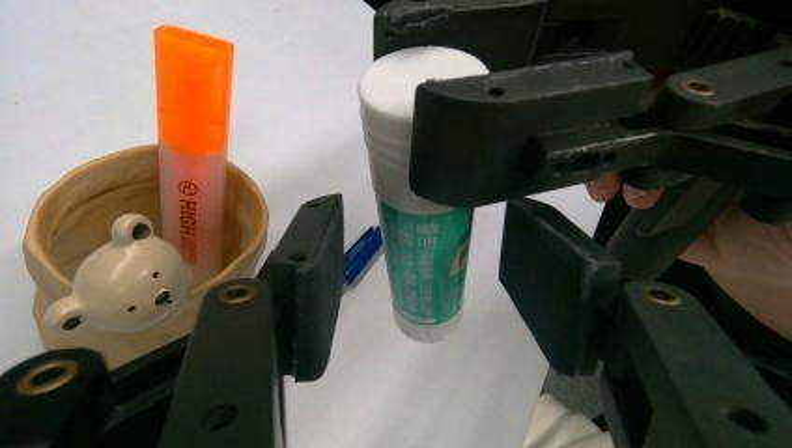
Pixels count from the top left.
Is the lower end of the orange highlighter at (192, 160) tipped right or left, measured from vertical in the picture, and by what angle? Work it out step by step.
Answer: Ends: lower (193, 282); upper (191, 29)
Result: 0 degrees
